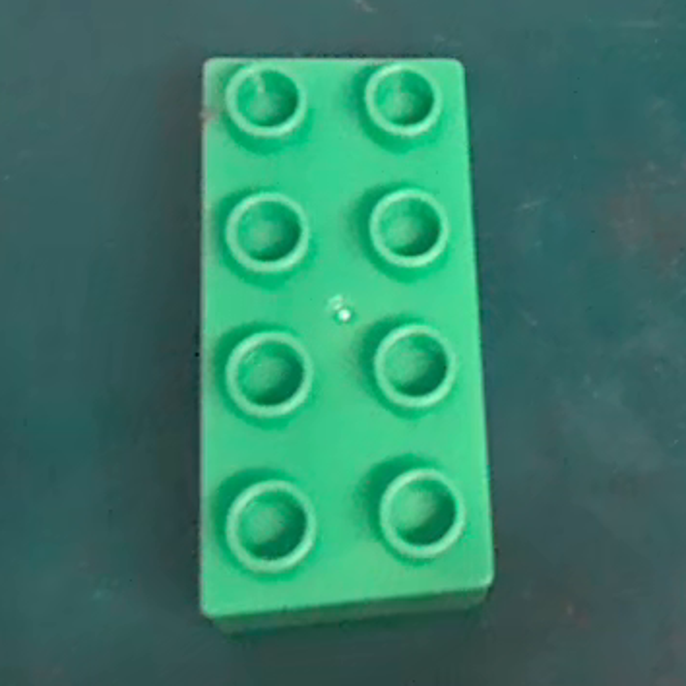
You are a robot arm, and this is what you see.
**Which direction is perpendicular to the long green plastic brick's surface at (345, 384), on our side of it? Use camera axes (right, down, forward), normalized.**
(-0.08, -0.29, -0.95)

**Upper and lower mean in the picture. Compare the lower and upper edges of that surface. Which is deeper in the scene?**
Upper

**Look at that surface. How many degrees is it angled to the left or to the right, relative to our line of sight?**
Left by 5°

